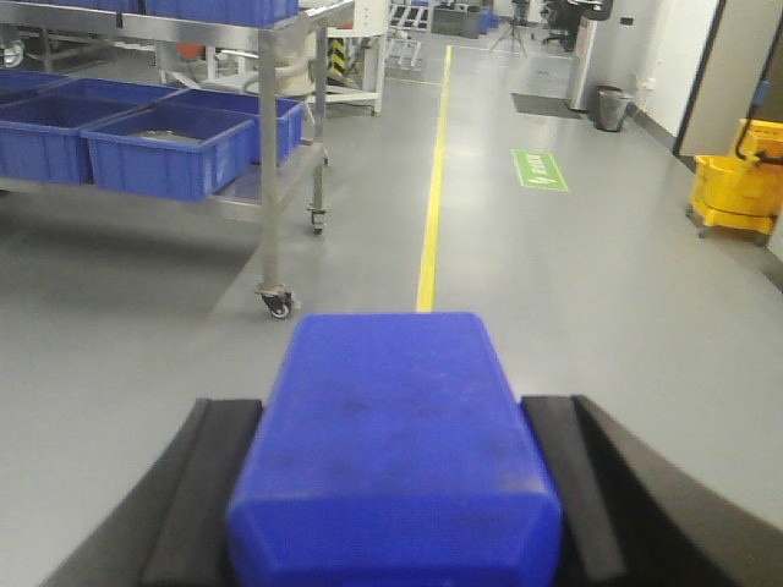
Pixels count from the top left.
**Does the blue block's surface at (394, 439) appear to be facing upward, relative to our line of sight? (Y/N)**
Y

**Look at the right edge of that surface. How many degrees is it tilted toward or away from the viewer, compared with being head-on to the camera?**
away by 1 degree

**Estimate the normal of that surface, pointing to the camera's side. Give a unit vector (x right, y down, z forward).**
x=0.01, y=-0.89, z=-0.45

